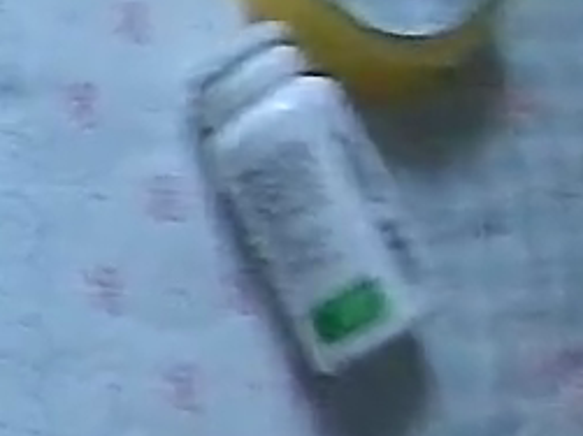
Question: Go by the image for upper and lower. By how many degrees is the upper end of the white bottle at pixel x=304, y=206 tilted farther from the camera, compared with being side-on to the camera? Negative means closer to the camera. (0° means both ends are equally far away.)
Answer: 6

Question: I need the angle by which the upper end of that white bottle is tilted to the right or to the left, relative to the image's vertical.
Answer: 22 deg to the left

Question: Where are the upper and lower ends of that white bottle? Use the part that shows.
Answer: x=232, y=43 and x=367, y=372

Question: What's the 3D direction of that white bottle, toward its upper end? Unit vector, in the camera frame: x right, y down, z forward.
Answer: [-0.40, -0.91, 0.09]

